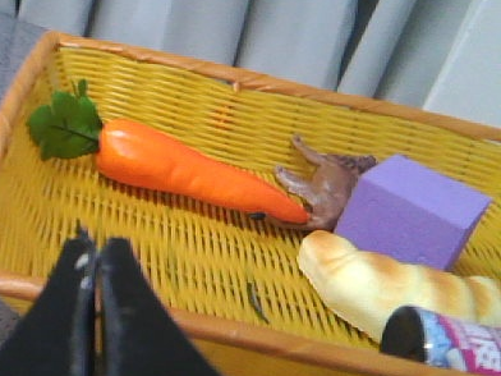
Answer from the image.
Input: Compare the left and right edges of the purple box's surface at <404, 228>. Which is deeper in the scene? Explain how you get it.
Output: Normal (right, down, forward): [-0.46, 0.16, -0.87]
Result: the left edge
